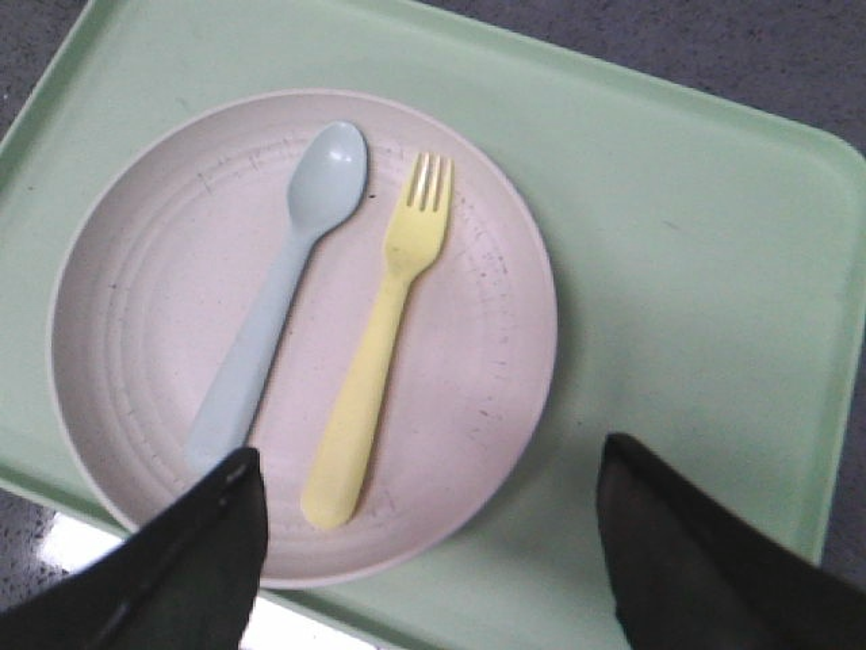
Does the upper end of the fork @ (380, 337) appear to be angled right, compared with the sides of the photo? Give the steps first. Ends: upper (438, 155); lower (319, 527)
Result: Yes
